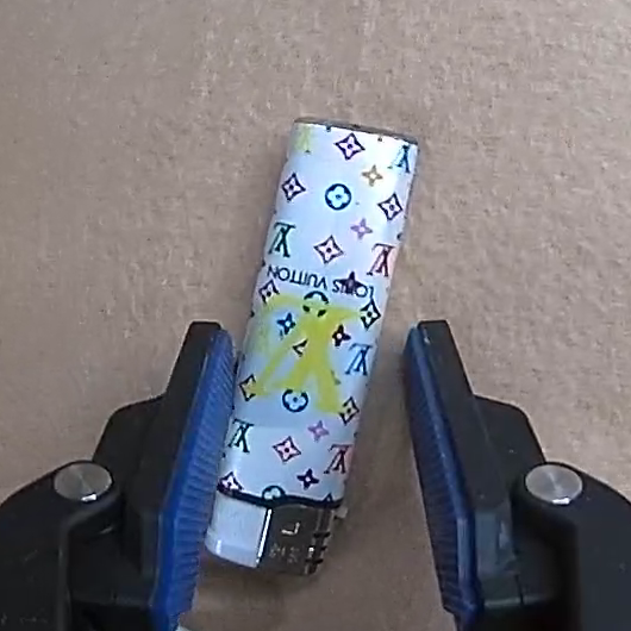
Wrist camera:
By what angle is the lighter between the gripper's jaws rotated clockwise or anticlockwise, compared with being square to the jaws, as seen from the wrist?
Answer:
clockwise by 16 deg
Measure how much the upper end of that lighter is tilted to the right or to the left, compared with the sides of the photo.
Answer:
right by 14 deg
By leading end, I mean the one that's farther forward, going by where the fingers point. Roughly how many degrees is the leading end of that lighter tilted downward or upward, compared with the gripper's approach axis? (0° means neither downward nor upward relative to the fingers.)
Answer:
up by 62 deg
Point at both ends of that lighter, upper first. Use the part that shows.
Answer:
(366, 127) and (254, 571)
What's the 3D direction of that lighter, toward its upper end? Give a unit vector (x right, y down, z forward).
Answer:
[0.24, -0.97, 0.02]
